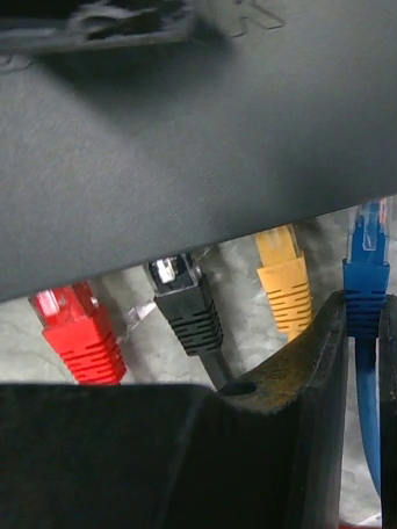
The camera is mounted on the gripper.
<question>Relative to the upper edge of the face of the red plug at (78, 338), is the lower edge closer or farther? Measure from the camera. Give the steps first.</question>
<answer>Normal (right, down, forward): [-0.08, 0.36, -0.93]
Result: farther</answer>
